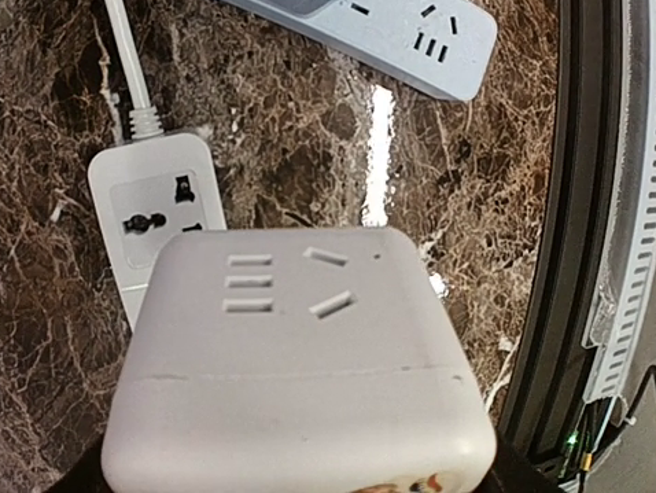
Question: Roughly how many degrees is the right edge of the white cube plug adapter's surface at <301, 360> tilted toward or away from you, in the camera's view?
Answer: 0 degrees

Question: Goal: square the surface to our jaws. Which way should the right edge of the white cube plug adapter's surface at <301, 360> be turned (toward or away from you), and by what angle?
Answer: Turn it 1 degree toward me

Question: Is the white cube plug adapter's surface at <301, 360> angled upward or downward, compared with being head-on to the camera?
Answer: Up

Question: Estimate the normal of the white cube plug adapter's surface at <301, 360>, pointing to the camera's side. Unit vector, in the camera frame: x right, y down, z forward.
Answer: (0.03, -0.83, -0.56)

